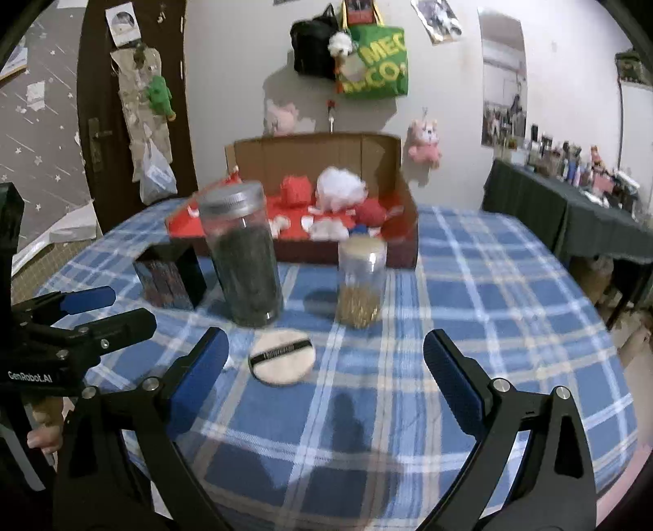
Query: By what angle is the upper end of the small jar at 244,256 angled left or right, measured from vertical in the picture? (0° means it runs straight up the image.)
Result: 13 degrees left
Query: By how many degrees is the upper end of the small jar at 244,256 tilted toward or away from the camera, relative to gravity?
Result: 2 degrees away from the camera
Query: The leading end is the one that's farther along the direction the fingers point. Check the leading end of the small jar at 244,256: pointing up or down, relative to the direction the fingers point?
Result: down
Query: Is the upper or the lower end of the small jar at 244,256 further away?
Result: the lower end
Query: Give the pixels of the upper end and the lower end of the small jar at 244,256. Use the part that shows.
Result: 230,184 and 263,326
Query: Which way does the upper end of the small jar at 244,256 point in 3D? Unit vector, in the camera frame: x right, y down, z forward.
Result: x=-0.04, y=-0.84, z=-0.54
